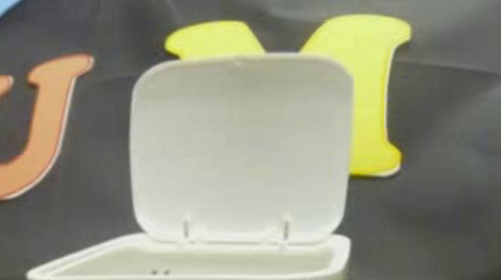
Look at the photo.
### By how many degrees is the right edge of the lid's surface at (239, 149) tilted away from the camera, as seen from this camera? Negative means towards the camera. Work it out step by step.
Normal (right, down, forward): [-0.21, -0.05, -0.98]
Result: -13

